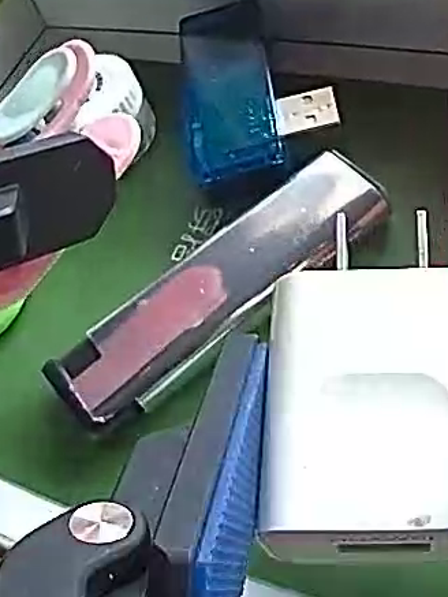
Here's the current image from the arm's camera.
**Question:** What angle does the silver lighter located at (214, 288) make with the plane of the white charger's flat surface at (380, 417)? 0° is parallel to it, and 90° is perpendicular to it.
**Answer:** 2 degrees

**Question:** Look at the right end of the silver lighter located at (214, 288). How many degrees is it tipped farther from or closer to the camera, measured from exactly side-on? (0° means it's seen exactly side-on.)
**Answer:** Farther by 7 degrees

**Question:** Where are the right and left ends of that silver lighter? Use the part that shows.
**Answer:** (356, 161) and (72, 414)

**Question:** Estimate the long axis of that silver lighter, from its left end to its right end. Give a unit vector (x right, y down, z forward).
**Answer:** [0.74, -0.66, 0.12]

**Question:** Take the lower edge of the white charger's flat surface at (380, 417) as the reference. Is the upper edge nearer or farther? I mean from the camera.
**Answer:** Farther

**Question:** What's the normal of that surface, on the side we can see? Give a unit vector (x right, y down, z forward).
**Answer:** [-0.22, -0.44, -0.87]

